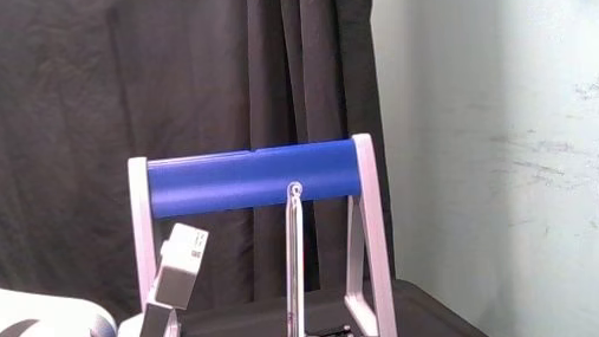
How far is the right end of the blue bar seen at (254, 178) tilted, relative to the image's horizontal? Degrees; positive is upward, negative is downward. 7
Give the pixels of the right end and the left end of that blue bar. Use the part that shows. (357, 164) and (150, 192)
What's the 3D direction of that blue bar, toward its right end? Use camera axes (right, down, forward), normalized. x=0.98, y=-0.13, z=0.18
